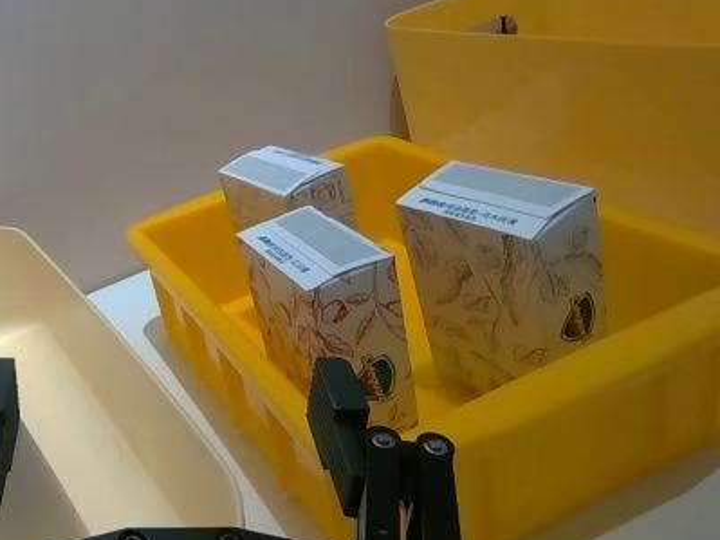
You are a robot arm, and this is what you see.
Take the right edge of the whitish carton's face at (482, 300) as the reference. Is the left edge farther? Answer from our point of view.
yep

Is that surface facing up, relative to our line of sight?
nope

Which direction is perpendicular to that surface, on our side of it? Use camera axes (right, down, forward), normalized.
[-0.68, 0.54, -0.50]

